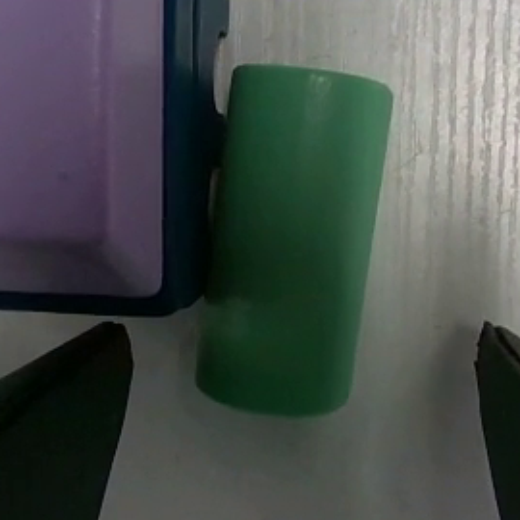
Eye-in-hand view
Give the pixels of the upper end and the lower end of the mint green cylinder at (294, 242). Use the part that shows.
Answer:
(313, 69) and (276, 414)
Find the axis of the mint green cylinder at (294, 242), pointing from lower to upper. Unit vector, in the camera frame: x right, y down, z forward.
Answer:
(0.10, -0.97, -0.20)
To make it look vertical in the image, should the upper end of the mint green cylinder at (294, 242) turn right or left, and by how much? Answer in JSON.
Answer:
{"turn": "left", "degrees": 6}
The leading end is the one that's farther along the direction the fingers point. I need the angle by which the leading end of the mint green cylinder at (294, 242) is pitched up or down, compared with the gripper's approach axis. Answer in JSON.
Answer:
{"direction": "up", "degrees": 50}
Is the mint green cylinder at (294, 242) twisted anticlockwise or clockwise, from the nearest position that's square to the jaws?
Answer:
clockwise
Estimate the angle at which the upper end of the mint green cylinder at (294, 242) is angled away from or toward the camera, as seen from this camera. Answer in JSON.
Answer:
{"direction": "toward", "degrees": 11}
